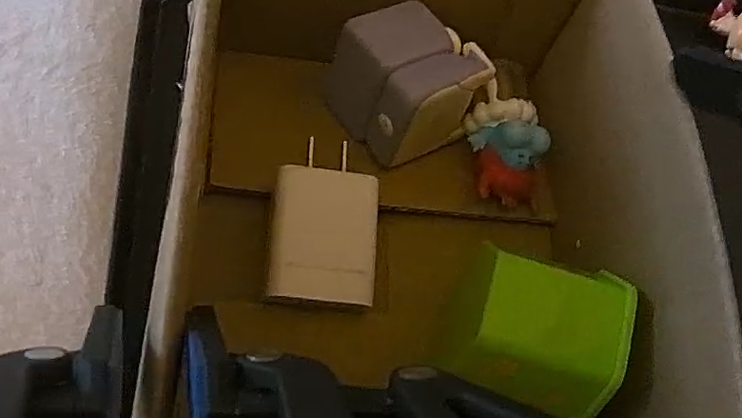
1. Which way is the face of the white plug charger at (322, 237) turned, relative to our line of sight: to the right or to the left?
Right
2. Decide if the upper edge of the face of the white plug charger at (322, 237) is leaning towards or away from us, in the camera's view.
Away
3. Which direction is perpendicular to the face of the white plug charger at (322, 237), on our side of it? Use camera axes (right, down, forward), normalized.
x=0.25, y=-0.32, z=-0.92
